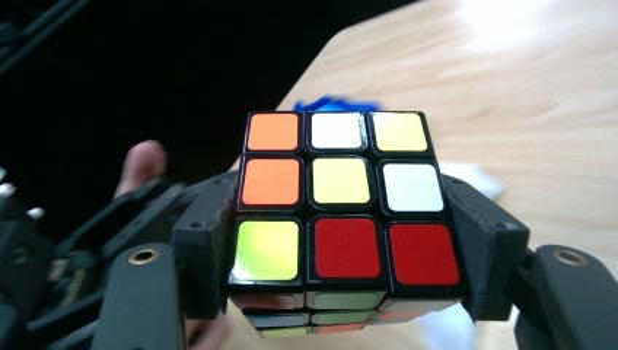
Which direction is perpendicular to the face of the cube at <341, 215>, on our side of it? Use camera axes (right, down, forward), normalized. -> [0.04, -0.50, -0.86]
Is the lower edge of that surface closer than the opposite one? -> yes
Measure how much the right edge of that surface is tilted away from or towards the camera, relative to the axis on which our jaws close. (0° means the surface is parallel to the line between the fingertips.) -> 2 deg away
